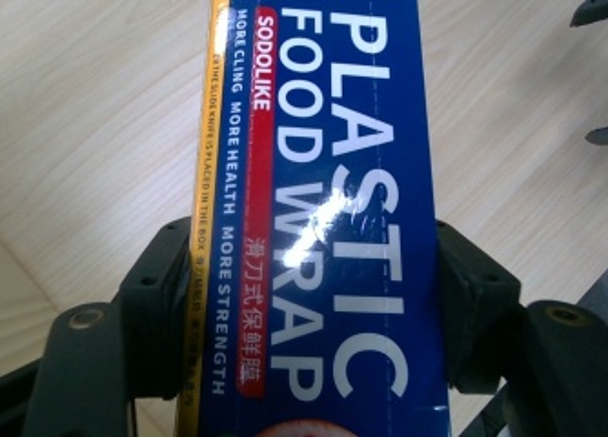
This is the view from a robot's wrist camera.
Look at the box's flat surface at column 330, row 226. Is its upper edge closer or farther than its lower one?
farther
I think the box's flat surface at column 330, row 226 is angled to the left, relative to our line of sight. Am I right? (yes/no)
no
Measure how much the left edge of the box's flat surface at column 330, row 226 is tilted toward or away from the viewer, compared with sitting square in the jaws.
toward by 2°
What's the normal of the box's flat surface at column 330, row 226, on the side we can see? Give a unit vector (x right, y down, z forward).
[0.14, -0.30, -0.94]
